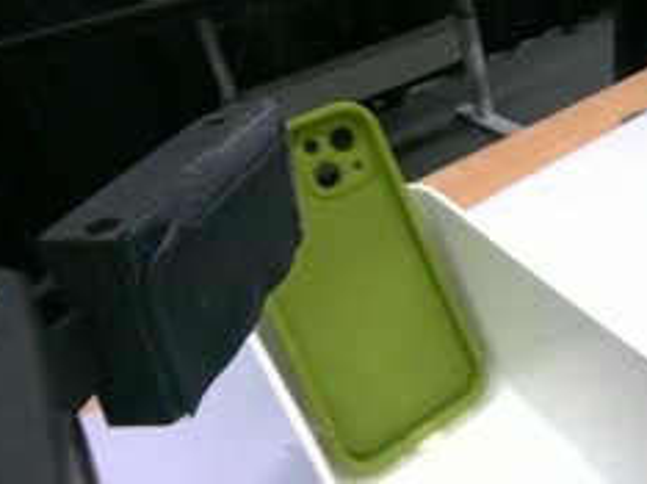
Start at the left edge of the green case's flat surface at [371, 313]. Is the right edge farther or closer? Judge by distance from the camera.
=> farther
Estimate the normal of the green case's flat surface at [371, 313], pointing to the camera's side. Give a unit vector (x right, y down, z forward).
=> [0.16, -0.02, -0.99]
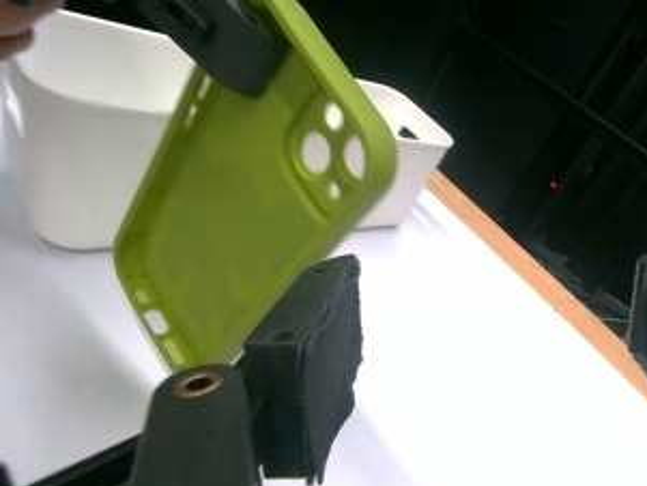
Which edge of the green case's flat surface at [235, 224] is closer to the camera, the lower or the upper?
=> the upper edge
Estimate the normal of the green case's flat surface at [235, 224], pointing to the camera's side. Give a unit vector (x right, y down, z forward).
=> [-0.72, 0.13, -0.68]
